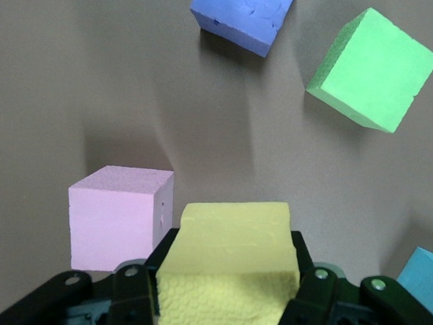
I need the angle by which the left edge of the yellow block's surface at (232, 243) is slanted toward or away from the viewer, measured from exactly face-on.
3° away from the viewer
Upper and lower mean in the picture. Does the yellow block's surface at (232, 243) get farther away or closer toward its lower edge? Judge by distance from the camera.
closer
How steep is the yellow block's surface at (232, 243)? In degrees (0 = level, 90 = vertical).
87°
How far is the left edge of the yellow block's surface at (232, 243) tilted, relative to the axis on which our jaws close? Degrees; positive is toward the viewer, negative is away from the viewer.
1
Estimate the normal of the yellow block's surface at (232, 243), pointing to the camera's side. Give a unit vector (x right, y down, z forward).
[-0.03, -0.96, -0.28]
